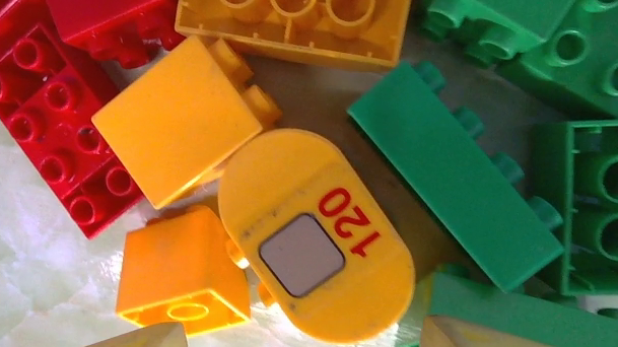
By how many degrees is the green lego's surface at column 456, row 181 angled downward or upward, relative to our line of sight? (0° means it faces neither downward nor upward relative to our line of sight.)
Downward by 6 deg
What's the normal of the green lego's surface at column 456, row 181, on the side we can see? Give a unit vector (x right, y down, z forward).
(-0.07, 0.08, -0.99)
